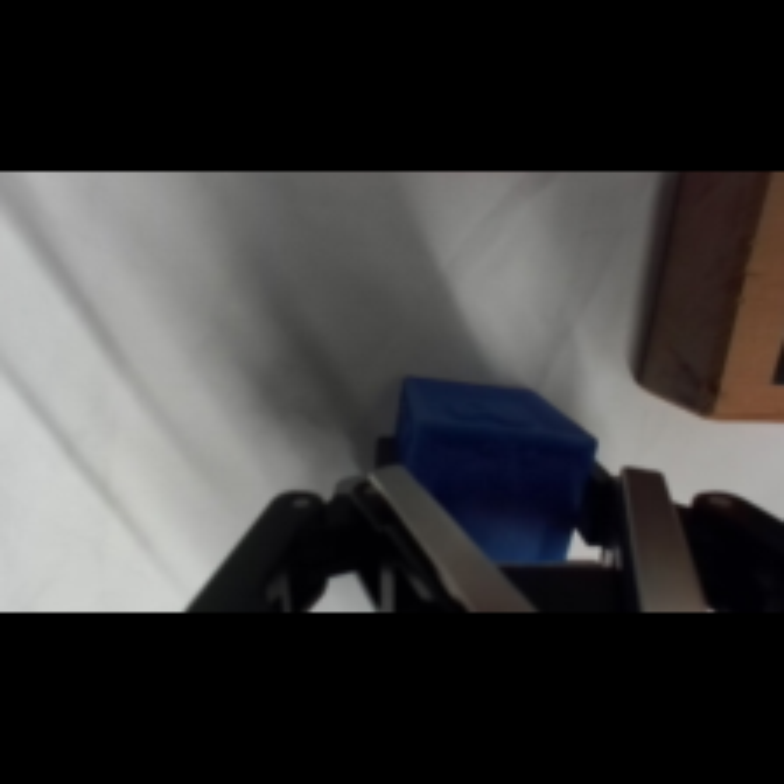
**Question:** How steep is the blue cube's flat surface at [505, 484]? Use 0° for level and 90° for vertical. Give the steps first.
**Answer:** Normal (right, down, forward): [0.02, 0.19, -0.98]
Up: [0.04, 0.25, -0.97]
Result: 4 degrees.

